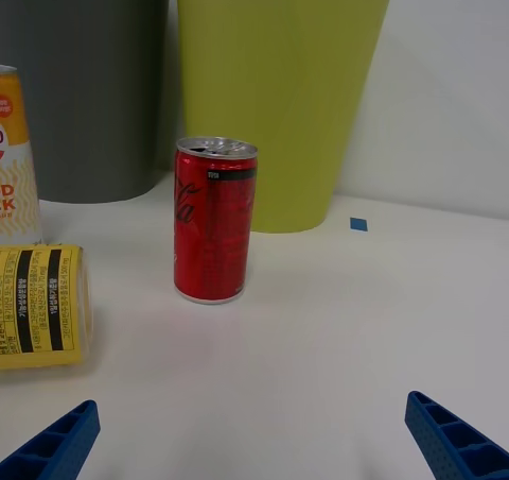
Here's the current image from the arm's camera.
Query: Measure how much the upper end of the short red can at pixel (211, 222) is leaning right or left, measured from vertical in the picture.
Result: 0 degrees
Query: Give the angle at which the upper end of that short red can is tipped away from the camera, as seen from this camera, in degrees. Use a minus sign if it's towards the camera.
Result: -25
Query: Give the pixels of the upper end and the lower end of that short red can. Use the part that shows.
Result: (211, 137) and (212, 302)
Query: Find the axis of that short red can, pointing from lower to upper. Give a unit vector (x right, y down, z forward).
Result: x=0.05, y=-0.90, z=-0.44
